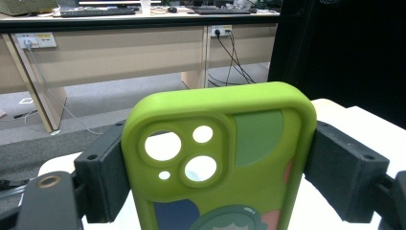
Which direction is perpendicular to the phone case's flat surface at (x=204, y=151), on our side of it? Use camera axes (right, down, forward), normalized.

[0.16, 0.39, -0.91]

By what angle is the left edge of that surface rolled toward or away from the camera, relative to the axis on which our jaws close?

9° toward

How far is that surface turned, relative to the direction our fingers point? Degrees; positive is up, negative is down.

-6

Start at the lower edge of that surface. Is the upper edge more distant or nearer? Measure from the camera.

Nearer

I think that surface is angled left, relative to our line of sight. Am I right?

No

